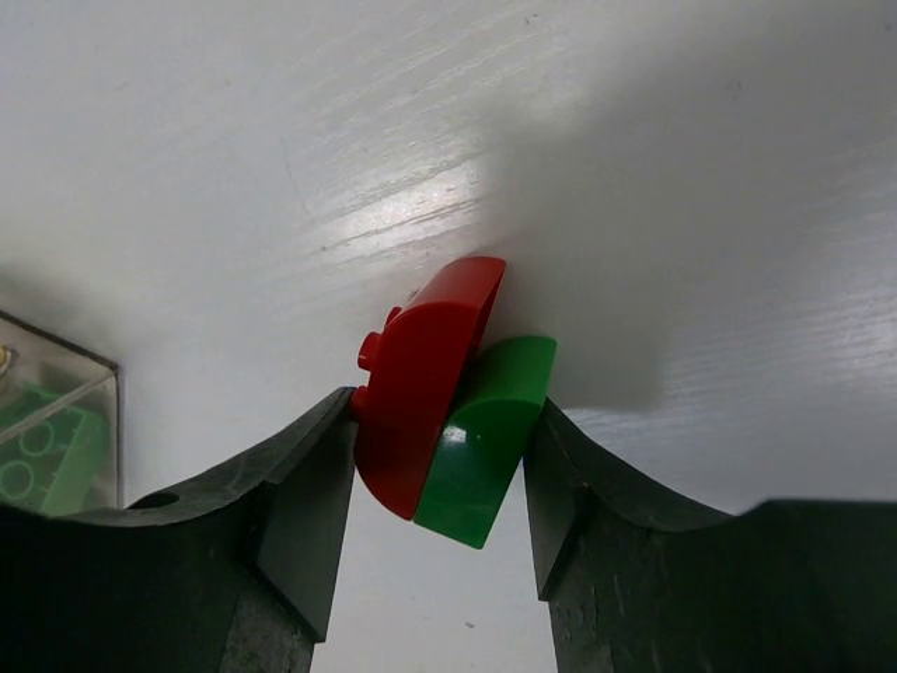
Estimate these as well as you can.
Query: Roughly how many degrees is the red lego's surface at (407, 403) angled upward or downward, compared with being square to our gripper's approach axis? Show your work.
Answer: Normal (right, down, forward): x=-0.22, y=0.38, z=-0.90
Fingers: x=0.02, y=-0.77, z=0.64
Result: Upward by 28°
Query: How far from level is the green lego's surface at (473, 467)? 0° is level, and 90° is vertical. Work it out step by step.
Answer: Normal (right, down, forward): x=-0.18, y=0.40, z=-0.90
Up: x=-0.29, y=0.41, z=-0.87
Result: 6°
